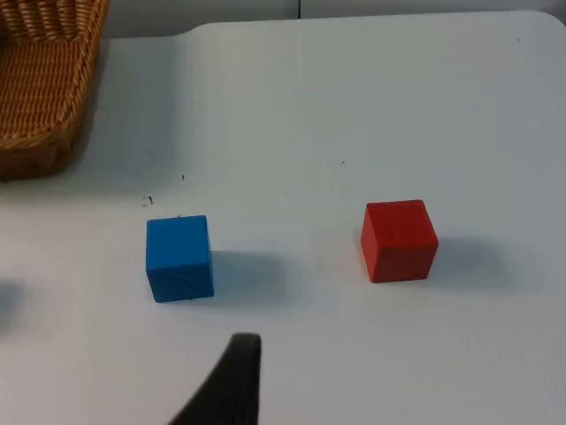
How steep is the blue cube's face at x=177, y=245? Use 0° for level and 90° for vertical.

1°

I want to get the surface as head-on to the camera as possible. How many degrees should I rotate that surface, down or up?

Turn it 39° down

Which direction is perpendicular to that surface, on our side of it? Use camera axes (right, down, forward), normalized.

x=0.01, y=-0.67, z=-0.74

